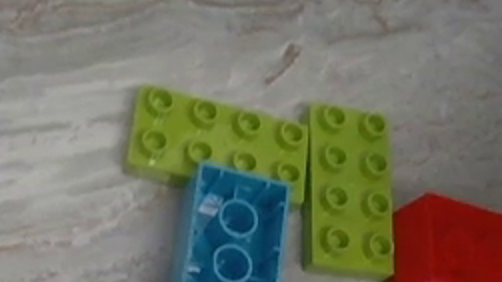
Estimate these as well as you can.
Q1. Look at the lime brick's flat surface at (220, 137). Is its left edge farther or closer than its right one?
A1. Closer

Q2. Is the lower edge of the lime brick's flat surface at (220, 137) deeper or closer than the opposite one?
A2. Closer

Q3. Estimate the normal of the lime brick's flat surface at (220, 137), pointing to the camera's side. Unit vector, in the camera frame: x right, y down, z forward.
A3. x=0.33, y=-0.45, z=-0.83

